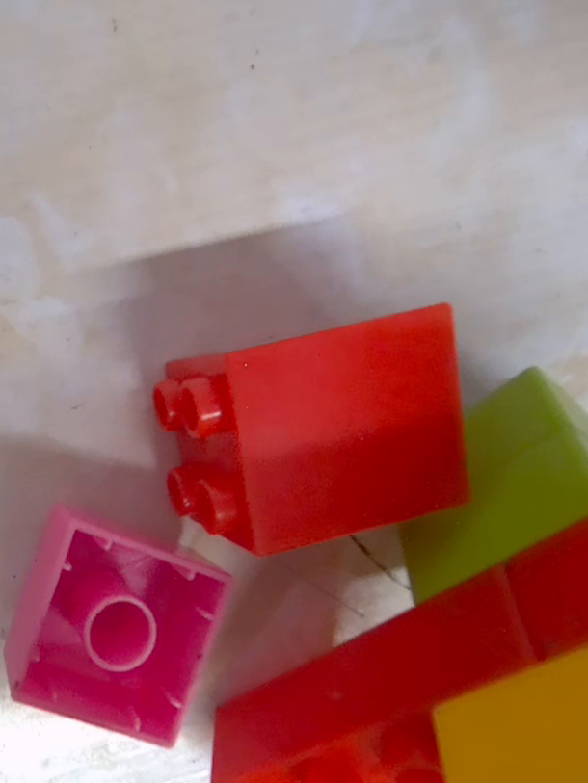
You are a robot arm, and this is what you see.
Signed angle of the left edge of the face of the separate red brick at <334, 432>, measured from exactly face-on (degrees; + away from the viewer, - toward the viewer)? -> -31
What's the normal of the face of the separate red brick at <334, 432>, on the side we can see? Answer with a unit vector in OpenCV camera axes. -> (0.47, 0.02, -0.88)
